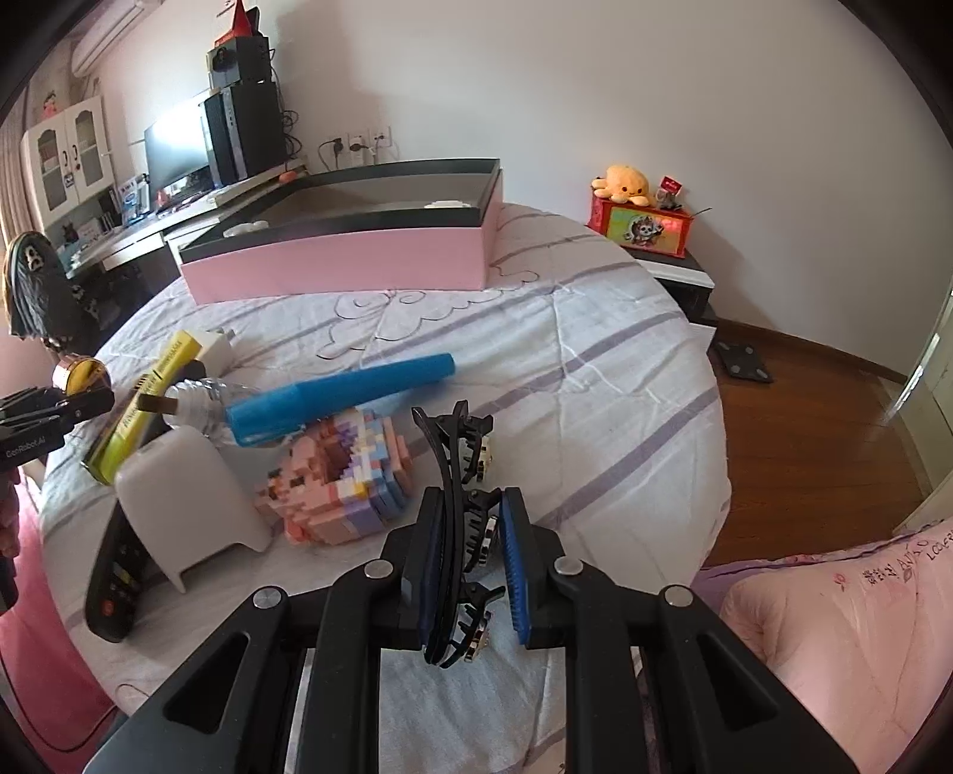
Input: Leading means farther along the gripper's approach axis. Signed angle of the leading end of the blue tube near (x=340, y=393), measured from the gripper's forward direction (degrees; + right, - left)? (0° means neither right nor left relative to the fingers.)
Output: 48
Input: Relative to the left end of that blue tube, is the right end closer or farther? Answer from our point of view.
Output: farther
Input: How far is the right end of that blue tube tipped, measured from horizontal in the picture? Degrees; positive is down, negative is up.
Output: -17
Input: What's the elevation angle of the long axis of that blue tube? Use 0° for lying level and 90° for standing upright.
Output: 16°
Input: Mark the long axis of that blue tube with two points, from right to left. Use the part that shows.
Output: (x=453, y=359) and (x=229, y=429)
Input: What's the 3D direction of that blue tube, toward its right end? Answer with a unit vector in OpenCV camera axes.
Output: x=0.72, y=-0.26, z=0.64
